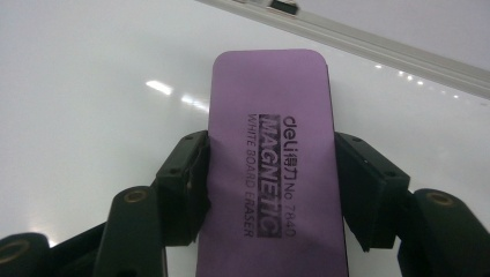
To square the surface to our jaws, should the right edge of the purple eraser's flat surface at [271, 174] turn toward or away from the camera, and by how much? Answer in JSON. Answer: {"turn": "away", "degrees": 5}
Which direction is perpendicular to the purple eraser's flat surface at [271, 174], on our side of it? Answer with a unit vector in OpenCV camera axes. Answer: (-0.08, -0.26, -0.96)
